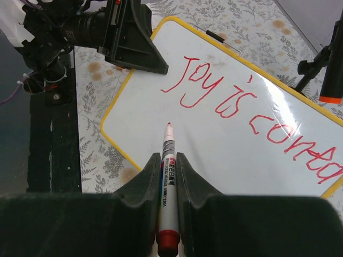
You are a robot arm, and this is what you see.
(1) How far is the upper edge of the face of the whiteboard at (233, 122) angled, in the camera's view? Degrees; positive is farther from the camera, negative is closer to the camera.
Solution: 3
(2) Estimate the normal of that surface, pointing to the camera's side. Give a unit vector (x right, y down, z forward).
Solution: [-0.37, -0.03, -0.93]
